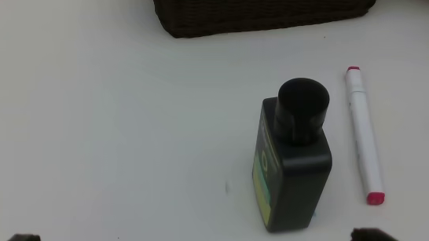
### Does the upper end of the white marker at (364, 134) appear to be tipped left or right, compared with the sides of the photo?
left

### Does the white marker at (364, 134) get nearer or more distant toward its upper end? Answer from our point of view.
more distant

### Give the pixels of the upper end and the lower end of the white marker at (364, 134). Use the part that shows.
(352, 66) and (375, 204)

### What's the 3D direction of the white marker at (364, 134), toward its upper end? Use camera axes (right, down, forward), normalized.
[0.05, -0.79, 0.61]

